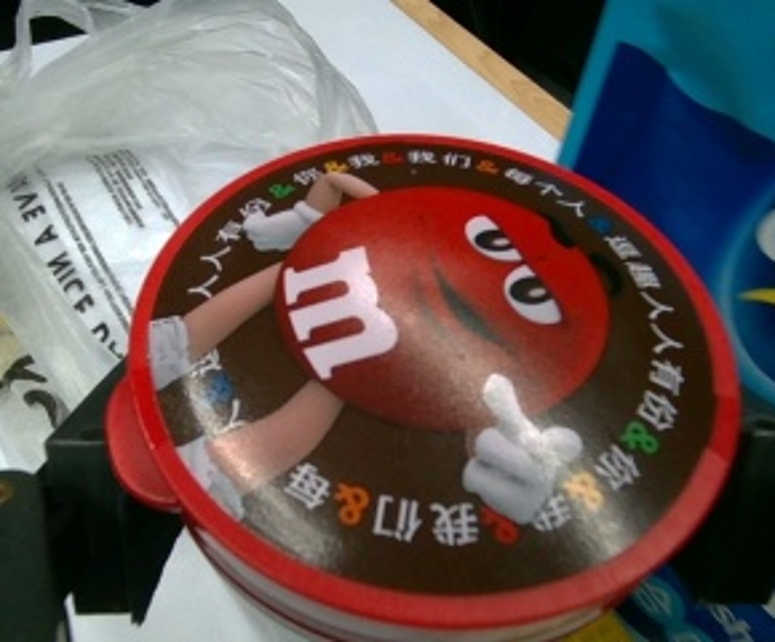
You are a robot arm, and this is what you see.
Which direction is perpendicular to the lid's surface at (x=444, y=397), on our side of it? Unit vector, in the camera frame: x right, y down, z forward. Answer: x=0.07, y=-0.56, z=-0.83
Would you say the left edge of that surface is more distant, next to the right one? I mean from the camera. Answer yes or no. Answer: No
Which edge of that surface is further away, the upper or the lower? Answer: The upper edge
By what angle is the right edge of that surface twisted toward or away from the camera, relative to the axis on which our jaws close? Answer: 1° away from the camera
